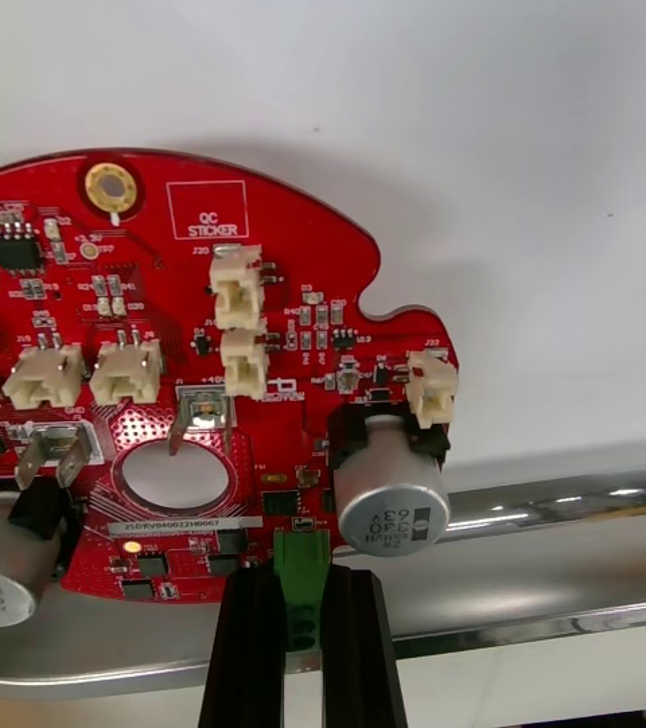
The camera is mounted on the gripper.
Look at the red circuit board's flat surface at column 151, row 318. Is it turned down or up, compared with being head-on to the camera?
down
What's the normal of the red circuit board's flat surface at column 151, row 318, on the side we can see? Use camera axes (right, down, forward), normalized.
[0.10, 0.55, -0.83]
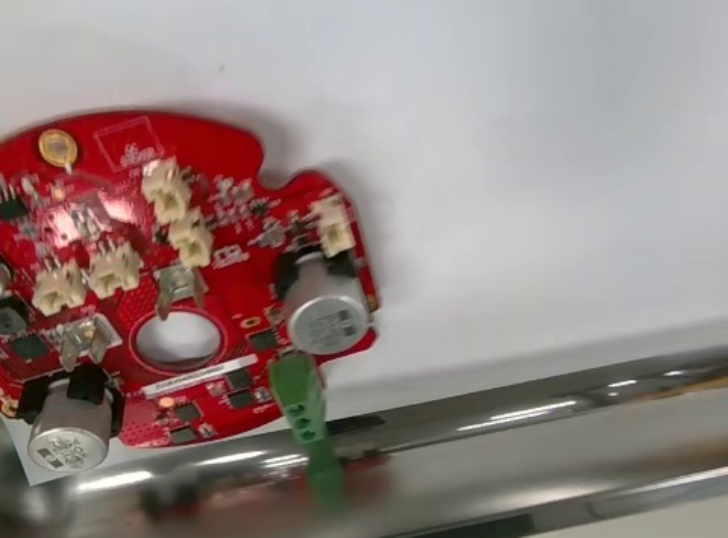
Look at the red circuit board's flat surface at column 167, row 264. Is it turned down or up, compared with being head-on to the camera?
down
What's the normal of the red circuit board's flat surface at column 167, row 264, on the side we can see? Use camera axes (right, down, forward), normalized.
[0.20, 0.61, -0.77]
